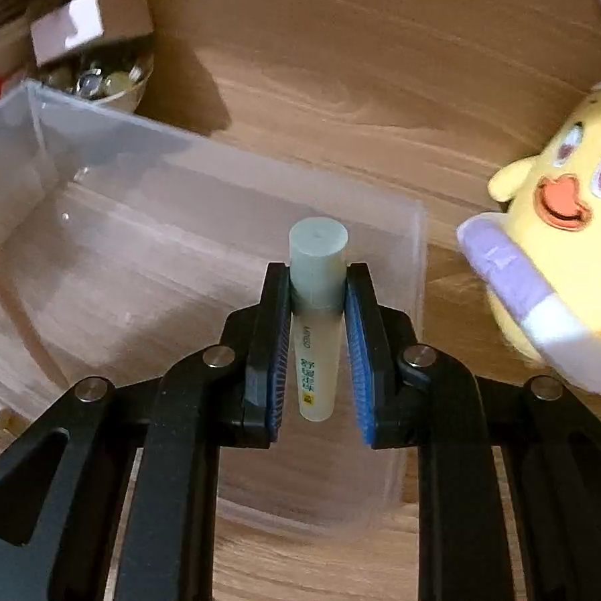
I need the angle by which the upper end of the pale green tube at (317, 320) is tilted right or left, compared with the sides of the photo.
1° right.
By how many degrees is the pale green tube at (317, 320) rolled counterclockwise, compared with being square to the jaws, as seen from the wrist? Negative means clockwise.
0
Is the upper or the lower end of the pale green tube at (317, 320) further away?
The lower end.
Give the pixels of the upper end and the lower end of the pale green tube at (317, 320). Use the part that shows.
(318, 216) and (316, 422)
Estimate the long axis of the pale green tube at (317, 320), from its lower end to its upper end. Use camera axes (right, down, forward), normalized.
(-0.02, -0.70, -0.71)
